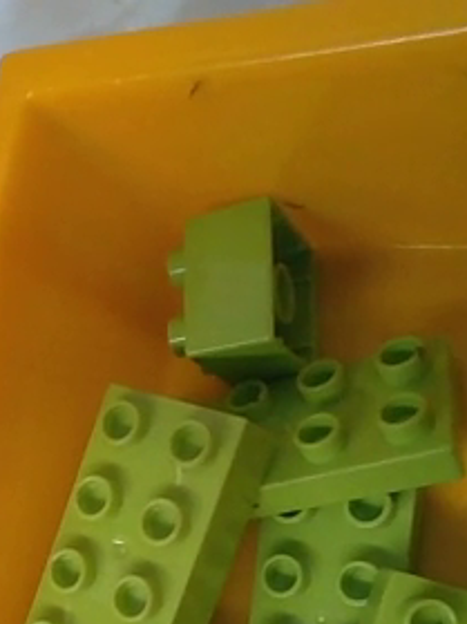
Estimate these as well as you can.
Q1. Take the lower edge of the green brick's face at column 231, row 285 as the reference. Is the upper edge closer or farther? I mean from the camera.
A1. Farther.

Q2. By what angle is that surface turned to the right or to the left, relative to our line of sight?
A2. Left by 24°.

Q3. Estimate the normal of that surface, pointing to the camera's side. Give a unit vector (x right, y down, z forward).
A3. (-0.38, -0.32, -0.87)

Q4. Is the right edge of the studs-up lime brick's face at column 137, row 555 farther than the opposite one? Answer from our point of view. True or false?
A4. False.

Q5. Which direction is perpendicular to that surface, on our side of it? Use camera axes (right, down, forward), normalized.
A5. (-0.34, -0.33, -0.88)

